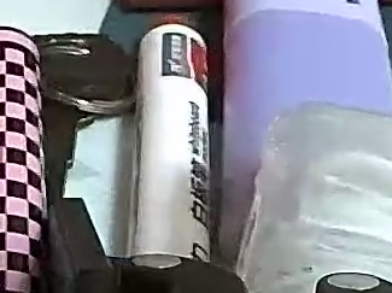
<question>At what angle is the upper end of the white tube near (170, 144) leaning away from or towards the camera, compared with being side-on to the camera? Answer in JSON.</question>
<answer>{"direction": "away", "degrees": 43}</answer>
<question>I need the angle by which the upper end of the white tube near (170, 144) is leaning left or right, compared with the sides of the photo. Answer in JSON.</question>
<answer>{"direction": "left", "degrees": 1}</answer>
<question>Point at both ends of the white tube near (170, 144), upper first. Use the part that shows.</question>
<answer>(167, 23) and (171, 264)</answer>
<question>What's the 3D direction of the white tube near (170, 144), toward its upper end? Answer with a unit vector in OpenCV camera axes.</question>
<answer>[-0.04, -0.74, 0.67]</answer>
